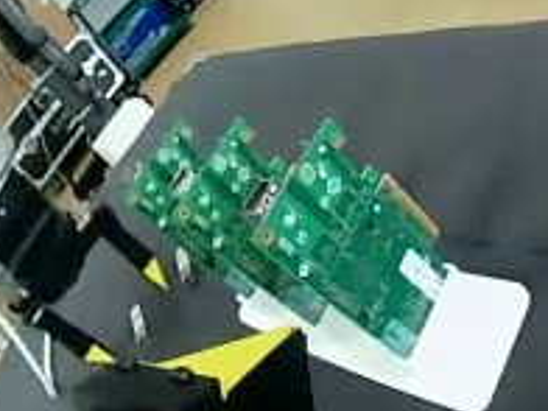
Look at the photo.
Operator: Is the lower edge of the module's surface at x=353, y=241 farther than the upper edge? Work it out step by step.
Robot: Normal (right, down, forward): x=0.56, y=0.14, z=-0.82
Result: Yes
